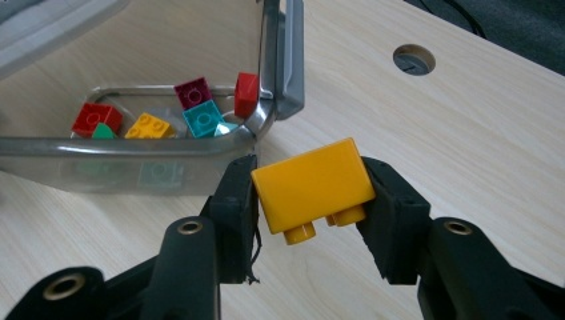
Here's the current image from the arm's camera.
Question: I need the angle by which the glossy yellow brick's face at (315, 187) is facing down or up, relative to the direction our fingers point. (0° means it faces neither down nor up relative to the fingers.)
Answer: Up by 24°

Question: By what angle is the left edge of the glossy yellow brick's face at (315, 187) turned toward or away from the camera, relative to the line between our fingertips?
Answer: Away by 1°

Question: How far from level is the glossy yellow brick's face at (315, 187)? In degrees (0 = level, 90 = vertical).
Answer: 19°

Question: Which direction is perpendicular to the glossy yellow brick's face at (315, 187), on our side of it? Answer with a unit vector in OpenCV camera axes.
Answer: x=-0.02, y=-0.10, z=-0.99

